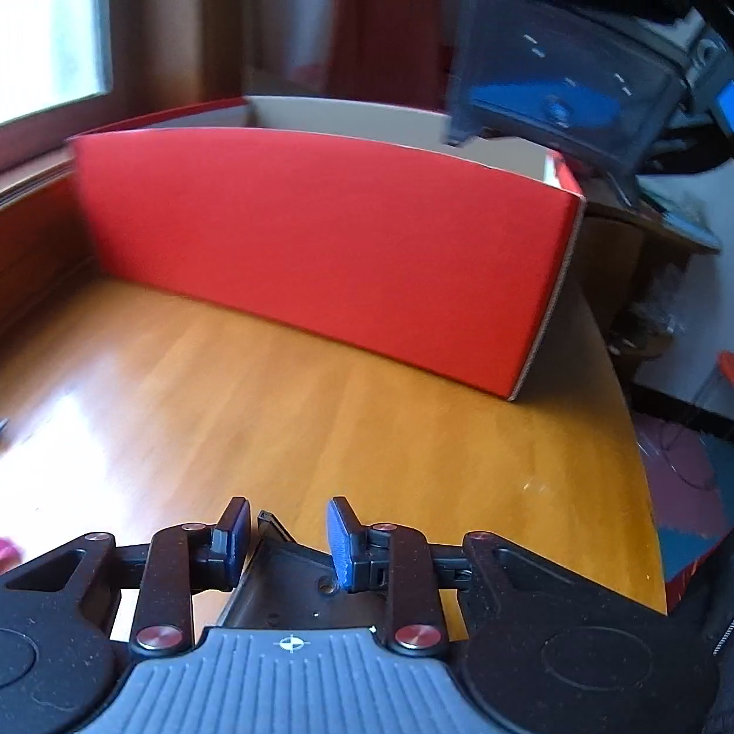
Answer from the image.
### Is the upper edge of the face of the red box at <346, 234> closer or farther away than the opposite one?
Closer.

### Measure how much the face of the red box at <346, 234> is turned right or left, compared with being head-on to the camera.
26 deg left.

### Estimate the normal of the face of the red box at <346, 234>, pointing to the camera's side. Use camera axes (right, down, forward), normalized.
(-0.39, 0.49, -0.78)

